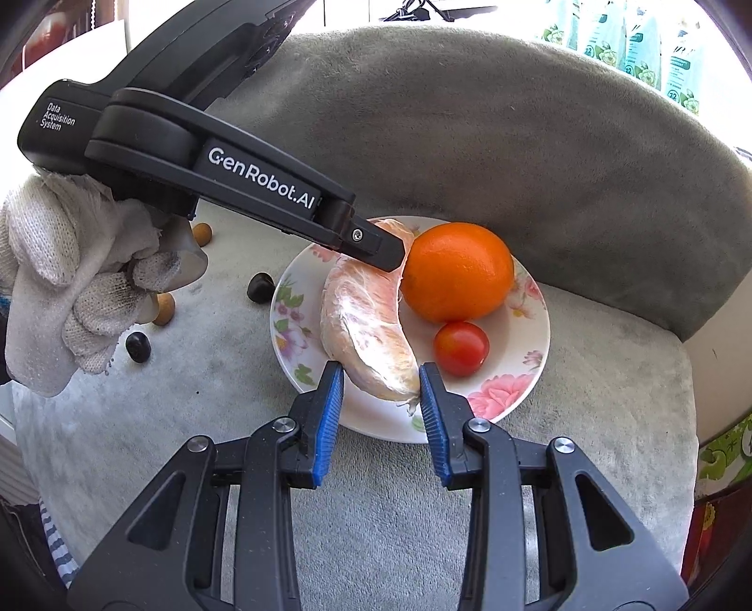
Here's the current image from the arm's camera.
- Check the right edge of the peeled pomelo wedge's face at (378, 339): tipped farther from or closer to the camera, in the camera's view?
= Farther.
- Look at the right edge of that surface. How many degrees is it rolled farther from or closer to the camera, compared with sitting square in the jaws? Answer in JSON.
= {"direction": "farther", "degrees": 31}
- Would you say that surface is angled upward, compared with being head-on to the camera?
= Yes.
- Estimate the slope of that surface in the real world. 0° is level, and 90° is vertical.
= 32 degrees.
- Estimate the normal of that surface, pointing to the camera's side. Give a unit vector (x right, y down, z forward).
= (0.51, -0.57, -0.64)
